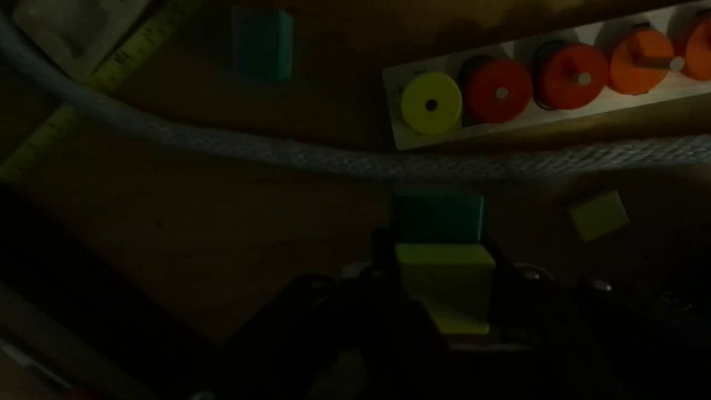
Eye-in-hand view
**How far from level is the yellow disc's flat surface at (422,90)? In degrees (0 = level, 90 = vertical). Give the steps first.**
Normal (right, down, forward): (-0.06, 0.30, -0.95)
Up: (-0.07, 0.31, -0.95)
Result: 1 degree.

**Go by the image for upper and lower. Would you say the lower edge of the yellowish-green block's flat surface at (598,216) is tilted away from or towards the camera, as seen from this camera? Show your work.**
Normal (right, down, forward): (-0.11, 0.29, -0.95)
Result: Away from the camera.

